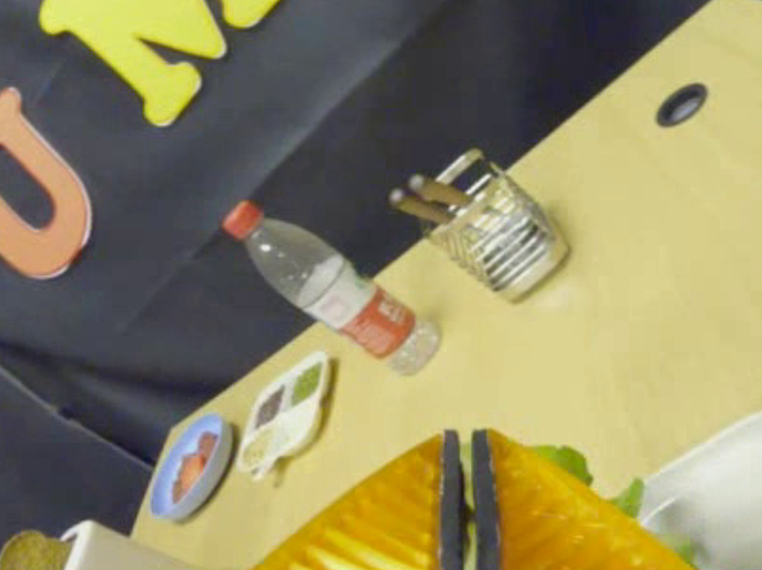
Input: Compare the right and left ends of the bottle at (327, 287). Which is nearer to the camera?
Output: the left end
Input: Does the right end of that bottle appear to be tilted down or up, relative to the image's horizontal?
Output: down
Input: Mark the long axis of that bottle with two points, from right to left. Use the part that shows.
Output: (427, 360) and (232, 210)
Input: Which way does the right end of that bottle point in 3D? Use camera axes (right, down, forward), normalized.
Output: [0.71, 0.63, 0.31]
